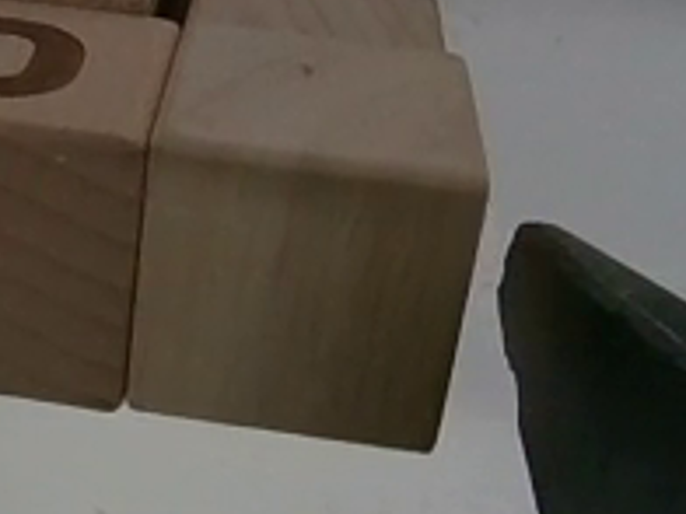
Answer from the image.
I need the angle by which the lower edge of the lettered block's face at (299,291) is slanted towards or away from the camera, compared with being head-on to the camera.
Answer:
32 deg away from the camera
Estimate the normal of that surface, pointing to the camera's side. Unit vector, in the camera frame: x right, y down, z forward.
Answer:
[0.02, 0.51, -0.86]
